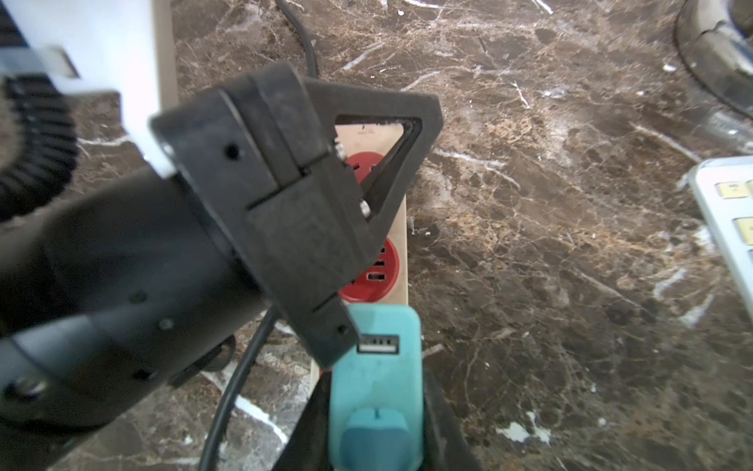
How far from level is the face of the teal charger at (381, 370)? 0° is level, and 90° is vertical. 6°
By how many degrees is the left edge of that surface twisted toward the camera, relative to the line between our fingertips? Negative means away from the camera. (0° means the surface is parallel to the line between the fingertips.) 0
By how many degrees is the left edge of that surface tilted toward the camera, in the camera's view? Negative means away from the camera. 1
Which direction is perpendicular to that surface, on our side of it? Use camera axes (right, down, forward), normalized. x=0.01, y=-0.31, z=-0.95
